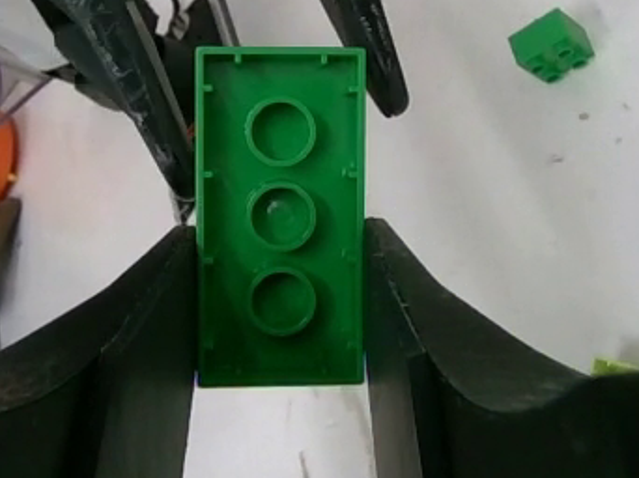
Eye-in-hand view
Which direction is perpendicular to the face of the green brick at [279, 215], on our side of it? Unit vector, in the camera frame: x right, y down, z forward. (0.07, 0.10, -0.99)
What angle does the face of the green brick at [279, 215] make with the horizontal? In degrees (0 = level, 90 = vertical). 52 deg.
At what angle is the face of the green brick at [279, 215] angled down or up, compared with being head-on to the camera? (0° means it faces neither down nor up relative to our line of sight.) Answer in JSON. {"direction": "down", "degrees": 4}
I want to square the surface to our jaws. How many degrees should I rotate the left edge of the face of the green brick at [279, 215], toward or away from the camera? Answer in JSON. {"turn": "away", "degrees": 4}
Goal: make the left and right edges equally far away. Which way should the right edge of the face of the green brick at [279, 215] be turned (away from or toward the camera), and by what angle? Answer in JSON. {"turn": "toward", "degrees": 1}
